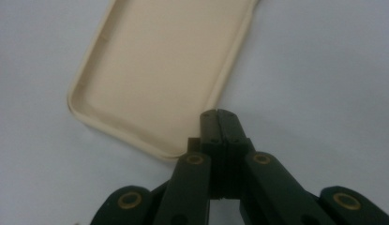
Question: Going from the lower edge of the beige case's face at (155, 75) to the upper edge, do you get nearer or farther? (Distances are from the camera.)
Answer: farther

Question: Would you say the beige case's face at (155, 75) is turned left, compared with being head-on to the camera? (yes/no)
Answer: yes

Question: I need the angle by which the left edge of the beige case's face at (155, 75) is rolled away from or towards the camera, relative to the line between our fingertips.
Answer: away from the camera by 6 deg

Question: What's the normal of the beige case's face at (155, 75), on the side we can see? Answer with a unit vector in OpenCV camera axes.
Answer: (-0.12, -0.15, -0.98)

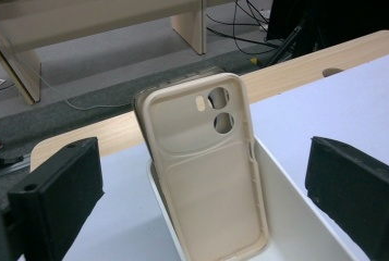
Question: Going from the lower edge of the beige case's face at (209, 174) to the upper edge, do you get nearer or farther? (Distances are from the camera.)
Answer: nearer

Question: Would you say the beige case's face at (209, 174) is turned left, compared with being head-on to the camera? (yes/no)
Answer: no

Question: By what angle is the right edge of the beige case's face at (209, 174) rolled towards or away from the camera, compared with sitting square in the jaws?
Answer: away from the camera by 15 deg

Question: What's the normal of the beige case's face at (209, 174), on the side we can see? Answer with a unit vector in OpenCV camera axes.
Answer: (0.30, 0.20, -0.93)

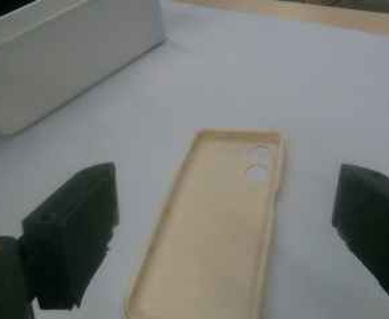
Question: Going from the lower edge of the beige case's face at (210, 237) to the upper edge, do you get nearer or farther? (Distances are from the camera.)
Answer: farther

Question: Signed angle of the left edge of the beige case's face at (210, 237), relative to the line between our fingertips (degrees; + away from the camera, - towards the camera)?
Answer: 12

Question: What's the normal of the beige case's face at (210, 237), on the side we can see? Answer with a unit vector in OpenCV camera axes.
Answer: (-0.21, -0.66, -0.72)

